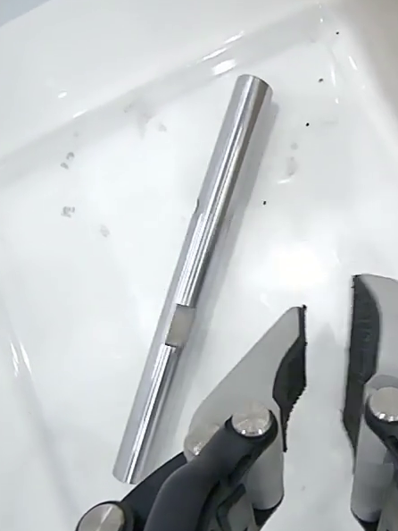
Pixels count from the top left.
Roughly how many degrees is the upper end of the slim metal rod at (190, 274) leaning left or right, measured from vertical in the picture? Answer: right by 18°
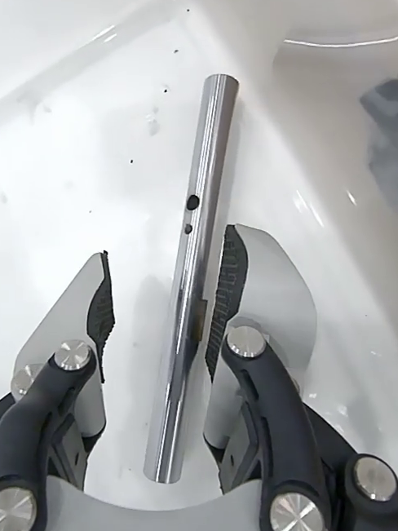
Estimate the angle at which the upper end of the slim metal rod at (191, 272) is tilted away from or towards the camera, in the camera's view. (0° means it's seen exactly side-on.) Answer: away by 6°
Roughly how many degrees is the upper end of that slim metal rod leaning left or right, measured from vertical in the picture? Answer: right by 8°
